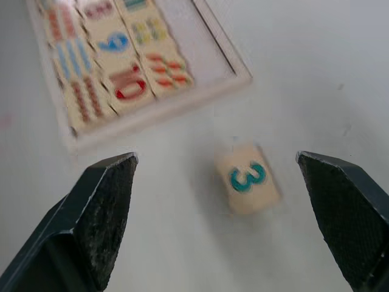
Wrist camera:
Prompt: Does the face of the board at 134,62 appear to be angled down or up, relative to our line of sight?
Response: up

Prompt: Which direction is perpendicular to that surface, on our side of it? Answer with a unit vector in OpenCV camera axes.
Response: [-0.01, -0.31, -0.95]

